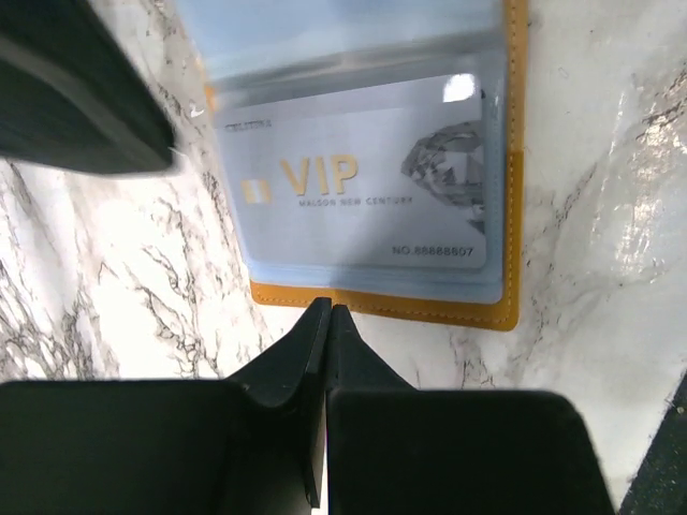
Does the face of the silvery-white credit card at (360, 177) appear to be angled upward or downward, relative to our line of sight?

down

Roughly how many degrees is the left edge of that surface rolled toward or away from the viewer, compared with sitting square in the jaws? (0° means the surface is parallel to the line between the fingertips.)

away by 23°

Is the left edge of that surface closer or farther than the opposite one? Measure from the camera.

farther

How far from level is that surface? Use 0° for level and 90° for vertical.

1°

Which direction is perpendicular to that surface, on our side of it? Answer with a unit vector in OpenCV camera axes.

(-0.40, 0.40, -0.82)

